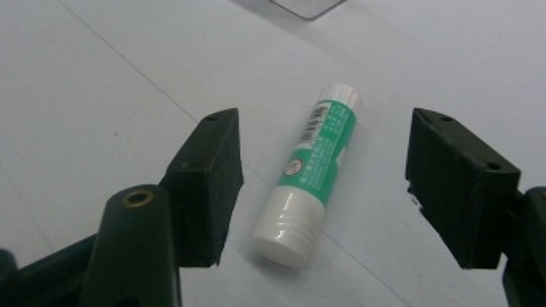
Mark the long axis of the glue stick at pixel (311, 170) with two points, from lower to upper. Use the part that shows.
(274, 261) and (346, 85)
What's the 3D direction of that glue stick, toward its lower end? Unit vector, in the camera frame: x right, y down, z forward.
(-0.40, 0.78, -0.49)
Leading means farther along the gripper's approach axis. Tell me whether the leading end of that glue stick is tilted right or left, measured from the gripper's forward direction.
Right.
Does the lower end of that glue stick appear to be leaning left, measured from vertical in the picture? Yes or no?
Yes.
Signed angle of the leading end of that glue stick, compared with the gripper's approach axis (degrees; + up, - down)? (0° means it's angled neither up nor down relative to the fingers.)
33
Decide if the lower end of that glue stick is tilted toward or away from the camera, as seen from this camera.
Toward.
